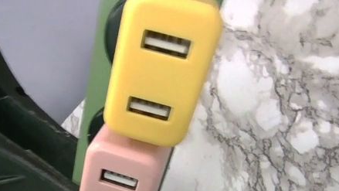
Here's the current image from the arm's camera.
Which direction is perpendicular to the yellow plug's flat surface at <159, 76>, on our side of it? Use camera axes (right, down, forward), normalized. (-0.06, 0.22, -0.97)
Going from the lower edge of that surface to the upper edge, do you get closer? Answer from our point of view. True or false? true
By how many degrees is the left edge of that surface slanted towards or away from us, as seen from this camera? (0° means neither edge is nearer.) away from us by 5 deg
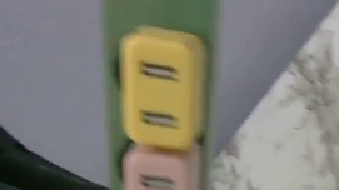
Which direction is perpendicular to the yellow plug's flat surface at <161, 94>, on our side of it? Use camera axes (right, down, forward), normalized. (-0.17, 0.11, -0.98)
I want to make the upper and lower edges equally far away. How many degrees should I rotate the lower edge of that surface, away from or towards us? turn it towards us by 7 deg
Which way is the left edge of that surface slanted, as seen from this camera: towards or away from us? away from us
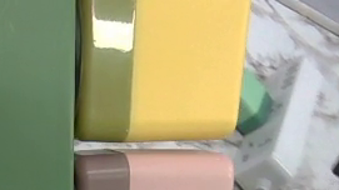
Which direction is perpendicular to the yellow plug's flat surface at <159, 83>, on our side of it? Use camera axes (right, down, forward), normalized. (0.44, 0.01, -0.90)
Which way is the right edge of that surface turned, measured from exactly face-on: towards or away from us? away from us
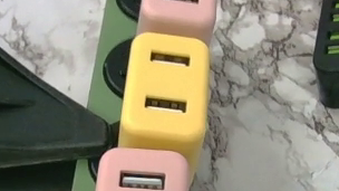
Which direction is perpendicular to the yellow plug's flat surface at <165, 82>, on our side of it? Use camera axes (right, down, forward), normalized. (0.08, -0.58, -0.81)
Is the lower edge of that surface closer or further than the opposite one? closer
